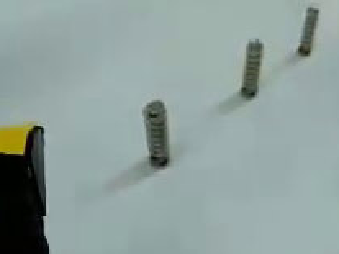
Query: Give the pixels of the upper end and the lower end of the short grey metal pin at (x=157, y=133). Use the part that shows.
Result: (x=154, y=100) and (x=160, y=166)
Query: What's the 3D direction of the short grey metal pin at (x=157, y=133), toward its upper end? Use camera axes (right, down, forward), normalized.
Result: (-0.04, -0.75, -0.66)
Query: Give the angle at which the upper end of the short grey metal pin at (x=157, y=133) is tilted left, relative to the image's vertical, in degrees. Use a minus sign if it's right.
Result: 6
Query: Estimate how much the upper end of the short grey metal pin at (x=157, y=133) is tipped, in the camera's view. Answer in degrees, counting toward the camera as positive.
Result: 43
